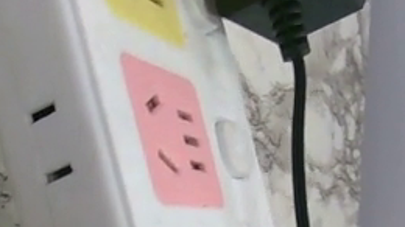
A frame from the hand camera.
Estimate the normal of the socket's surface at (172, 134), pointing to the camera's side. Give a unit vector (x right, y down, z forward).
(0.83, -0.34, -0.45)
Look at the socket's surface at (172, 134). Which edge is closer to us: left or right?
left
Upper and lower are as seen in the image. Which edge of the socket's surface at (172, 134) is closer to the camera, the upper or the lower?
lower
